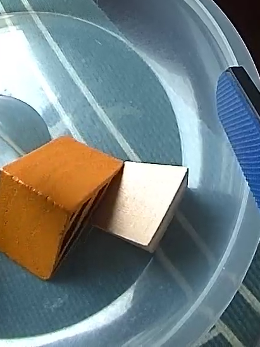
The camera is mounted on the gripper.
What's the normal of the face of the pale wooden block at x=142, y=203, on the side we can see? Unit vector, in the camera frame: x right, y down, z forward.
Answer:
x=-0.47, y=-0.35, z=-0.81
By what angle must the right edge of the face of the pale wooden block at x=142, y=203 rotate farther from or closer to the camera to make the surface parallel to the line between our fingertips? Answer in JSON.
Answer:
{"turn": "farther", "degrees": 31}
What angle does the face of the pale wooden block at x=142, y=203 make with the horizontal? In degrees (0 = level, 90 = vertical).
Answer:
22°
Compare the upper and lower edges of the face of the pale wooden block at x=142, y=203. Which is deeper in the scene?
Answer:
Upper
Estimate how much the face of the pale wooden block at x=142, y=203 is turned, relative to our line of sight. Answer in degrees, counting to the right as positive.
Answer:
-28
